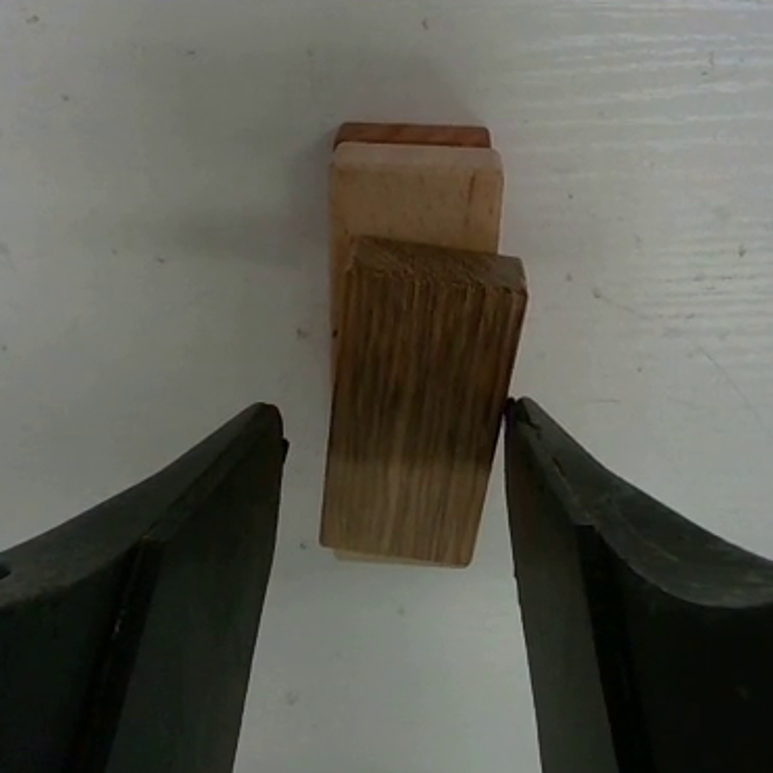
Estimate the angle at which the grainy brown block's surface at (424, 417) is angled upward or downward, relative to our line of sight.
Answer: 32° down
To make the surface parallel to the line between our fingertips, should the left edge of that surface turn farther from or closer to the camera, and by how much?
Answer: Turn it 2° closer to the camera
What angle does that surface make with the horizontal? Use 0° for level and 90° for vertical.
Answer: 2°
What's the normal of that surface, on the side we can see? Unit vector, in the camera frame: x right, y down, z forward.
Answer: (-0.08, 0.50, -0.86)
